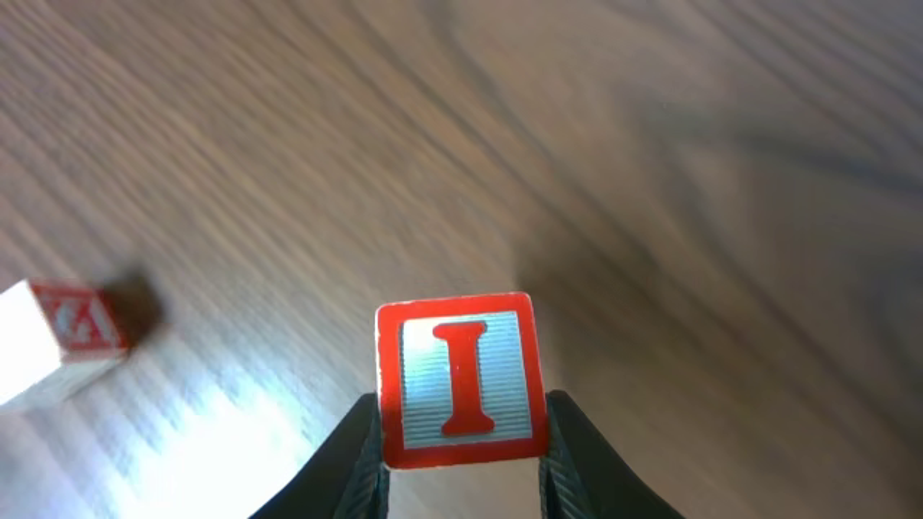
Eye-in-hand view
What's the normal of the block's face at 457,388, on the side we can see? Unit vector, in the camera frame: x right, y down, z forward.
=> (0.01, -0.22, -0.97)
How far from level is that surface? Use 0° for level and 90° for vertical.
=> 7°.
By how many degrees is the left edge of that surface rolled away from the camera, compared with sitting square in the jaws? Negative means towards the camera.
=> 0
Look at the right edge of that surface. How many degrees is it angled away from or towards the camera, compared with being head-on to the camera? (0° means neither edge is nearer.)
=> 0°.
